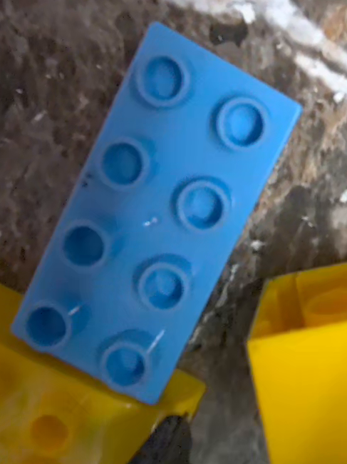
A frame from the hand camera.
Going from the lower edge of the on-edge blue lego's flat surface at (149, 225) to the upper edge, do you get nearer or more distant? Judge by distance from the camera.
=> Nearer
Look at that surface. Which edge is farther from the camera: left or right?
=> Left
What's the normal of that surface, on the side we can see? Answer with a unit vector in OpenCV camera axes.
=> x=-0.26, y=0.24, z=-0.94
